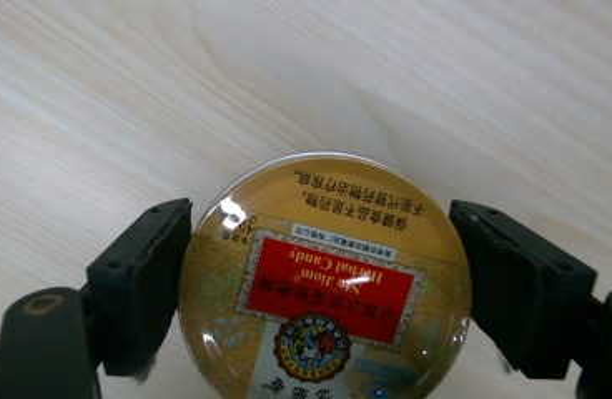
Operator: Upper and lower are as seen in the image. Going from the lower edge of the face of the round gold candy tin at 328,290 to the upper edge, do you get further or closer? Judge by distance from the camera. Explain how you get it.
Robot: Normal (right, down, forward): x=0.07, y=0.08, z=-0.99
Result: Closer
